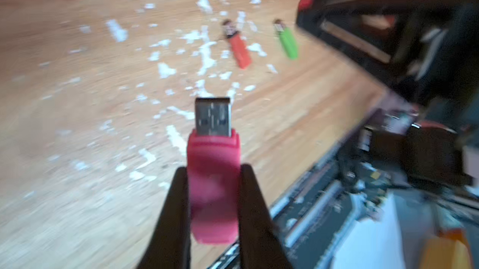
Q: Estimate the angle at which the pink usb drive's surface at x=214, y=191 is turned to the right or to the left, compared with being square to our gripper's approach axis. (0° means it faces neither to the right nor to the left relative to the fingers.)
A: To the left by 1 deg.
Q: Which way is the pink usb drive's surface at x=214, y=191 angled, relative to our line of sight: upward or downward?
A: Downward.
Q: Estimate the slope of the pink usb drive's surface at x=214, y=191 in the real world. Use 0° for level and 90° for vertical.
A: 43 deg.
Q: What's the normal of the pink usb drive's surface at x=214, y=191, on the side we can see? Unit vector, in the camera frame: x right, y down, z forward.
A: [0.06, 0.49, -0.87]
